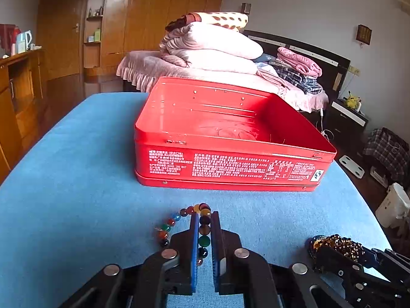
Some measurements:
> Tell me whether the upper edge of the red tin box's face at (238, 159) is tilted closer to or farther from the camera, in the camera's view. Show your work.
Normal (right, down, forward): [0.10, 0.57, -0.81]
Result: closer
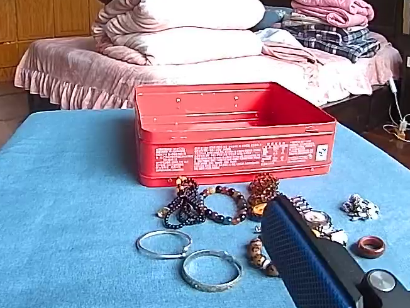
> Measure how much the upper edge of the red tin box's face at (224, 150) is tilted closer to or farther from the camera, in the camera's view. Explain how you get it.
Normal (right, down, forward): [0.20, 0.37, -0.91]
Result: closer by 22°
